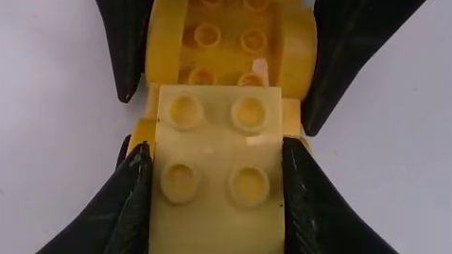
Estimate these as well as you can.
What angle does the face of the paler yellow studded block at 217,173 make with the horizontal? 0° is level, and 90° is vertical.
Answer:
4°
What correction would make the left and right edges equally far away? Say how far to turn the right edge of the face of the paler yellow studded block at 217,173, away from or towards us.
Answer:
turn it 1° towards us
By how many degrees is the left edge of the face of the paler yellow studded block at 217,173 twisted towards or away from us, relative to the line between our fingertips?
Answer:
1° away
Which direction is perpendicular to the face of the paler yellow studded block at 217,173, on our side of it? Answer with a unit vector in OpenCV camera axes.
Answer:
(0.04, -0.10, -0.99)
